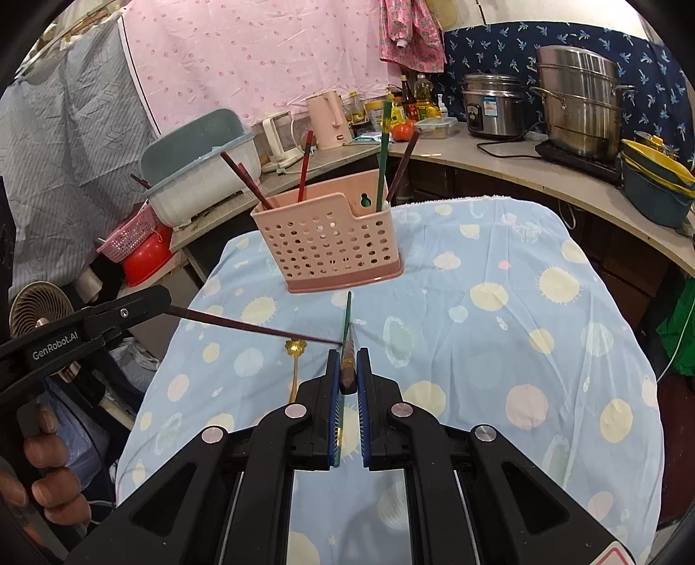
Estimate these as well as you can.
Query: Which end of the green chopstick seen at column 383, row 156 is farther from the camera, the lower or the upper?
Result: Lower
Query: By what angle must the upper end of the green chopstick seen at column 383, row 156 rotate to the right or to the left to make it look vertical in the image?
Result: Turn it 5° left
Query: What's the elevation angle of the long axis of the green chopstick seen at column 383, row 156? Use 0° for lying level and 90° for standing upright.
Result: 72°
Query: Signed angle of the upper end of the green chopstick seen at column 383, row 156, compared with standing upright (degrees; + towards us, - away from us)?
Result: 6
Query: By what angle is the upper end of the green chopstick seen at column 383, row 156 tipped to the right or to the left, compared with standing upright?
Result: 17° right
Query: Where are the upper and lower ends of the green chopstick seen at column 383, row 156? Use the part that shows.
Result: column 388, row 100 and column 378, row 212
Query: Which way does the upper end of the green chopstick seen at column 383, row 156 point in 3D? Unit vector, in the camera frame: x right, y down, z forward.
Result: (0.02, -0.68, -0.74)
